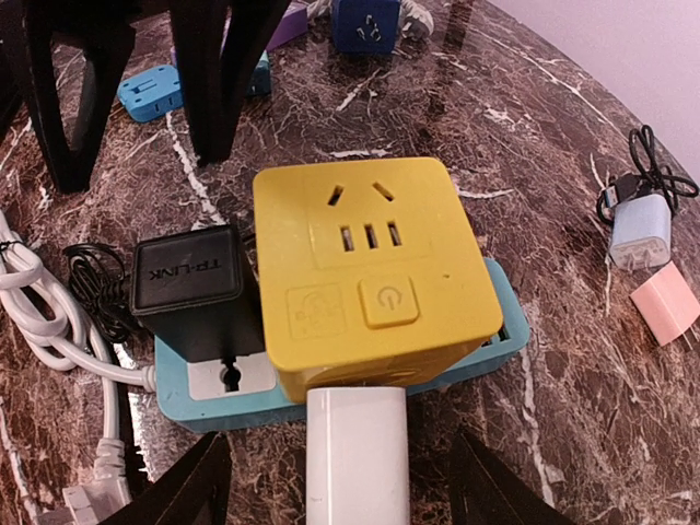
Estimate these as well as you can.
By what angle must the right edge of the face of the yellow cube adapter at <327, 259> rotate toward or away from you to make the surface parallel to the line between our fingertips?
Turn it toward me by 5 degrees
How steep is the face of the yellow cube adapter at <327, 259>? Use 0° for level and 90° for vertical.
5 degrees
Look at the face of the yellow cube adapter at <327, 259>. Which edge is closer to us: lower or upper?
Lower
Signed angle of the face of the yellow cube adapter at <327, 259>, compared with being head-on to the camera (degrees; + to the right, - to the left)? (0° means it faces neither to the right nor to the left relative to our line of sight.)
3
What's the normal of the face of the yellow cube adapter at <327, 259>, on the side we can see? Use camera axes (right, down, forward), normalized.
[0.10, -0.47, -0.88]
